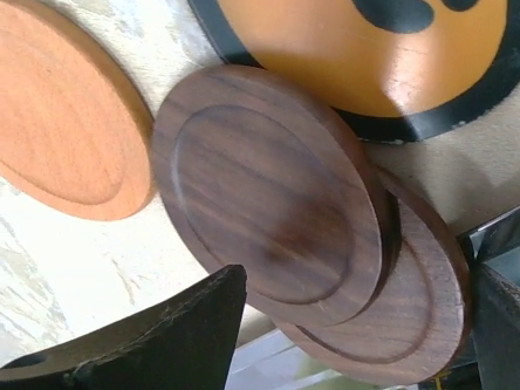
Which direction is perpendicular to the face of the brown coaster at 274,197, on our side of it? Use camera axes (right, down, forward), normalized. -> [-0.62, 0.43, -0.65]
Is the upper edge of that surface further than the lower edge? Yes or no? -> No
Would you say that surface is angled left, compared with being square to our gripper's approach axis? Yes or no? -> Yes
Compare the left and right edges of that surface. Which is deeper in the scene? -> Left
